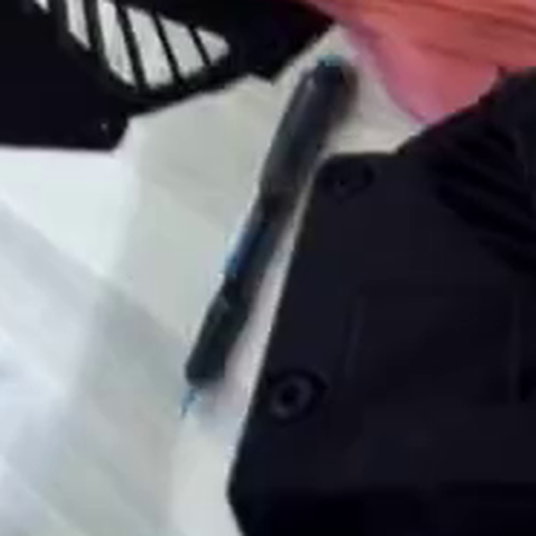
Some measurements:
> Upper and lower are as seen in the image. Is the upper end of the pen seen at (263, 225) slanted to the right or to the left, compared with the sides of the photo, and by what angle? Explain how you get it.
Ends: upper (334, 57); lower (185, 411)
Result: To the right by 23 degrees
